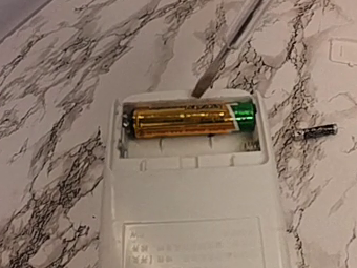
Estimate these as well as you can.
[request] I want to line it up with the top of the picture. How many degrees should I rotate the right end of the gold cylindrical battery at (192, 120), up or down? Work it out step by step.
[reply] Ends: right (256, 115); left (129, 125)
Result: Turn it down by 5 degrees.
